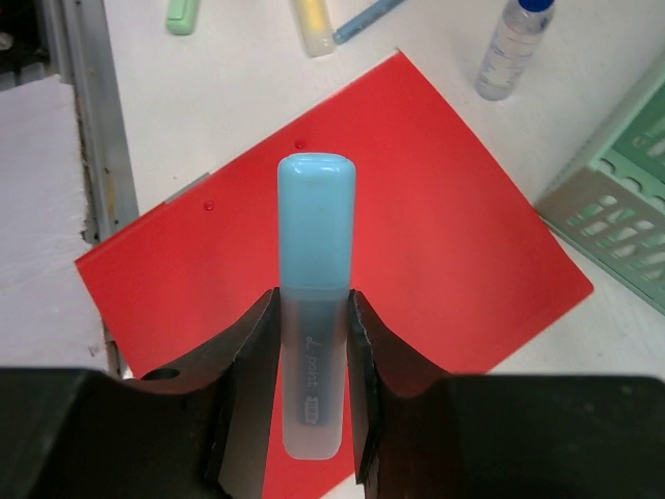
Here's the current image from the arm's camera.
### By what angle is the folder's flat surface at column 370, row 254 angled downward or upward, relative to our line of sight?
Up by 9 degrees.

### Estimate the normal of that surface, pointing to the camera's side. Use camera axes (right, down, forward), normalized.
(-0.05, -0.18, -0.98)

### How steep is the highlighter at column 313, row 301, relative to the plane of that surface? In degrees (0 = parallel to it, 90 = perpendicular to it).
31 degrees.

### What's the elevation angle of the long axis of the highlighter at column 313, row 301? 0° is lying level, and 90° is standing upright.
34 degrees.

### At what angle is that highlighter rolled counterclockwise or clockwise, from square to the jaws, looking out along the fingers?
CW by 2 degrees.

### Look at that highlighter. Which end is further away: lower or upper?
Lower.

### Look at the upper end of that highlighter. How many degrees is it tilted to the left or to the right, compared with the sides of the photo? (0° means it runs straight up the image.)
Right by 1 degree.

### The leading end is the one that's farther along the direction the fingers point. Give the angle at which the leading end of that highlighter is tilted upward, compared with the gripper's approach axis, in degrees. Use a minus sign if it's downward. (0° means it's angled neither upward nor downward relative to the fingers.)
61

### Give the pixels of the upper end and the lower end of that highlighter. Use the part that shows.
column 317, row 153 and column 310, row 460

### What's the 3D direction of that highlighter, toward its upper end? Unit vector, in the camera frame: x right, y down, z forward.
(0.04, -0.93, -0.35)

